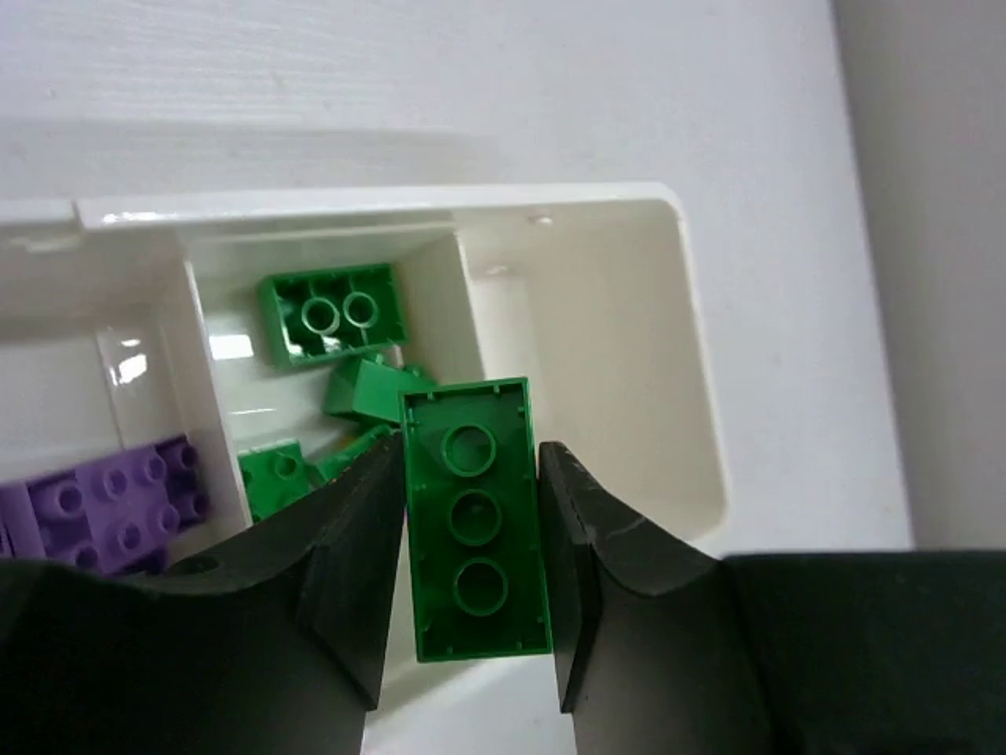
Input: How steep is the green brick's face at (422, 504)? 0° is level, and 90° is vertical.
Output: 39 degrees.
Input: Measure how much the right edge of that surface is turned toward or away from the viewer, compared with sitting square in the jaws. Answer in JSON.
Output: {"direction": "toward", "degrees": 2}
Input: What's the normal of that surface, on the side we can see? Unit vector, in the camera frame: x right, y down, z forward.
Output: x=-0.05, y=-0.23, z=-0.97
